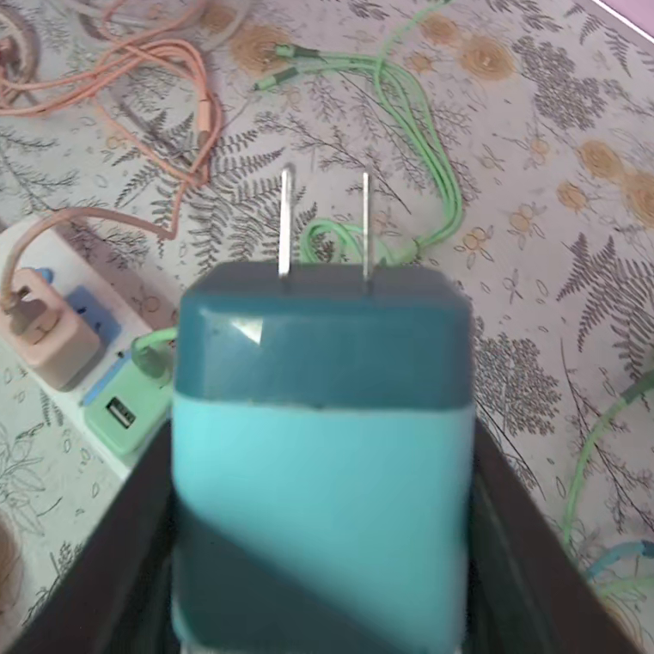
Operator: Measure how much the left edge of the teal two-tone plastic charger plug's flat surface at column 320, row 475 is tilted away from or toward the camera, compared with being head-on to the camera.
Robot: 3 deg away.
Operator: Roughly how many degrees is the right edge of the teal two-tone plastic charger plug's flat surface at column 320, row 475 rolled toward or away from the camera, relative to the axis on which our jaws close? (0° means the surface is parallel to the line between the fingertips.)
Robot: 3 deg toward.
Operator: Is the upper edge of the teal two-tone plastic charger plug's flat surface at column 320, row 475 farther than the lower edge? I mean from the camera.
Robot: No.
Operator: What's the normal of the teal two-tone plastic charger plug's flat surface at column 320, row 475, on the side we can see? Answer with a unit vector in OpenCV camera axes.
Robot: x=-0.03, y=0.30, z=-0.95
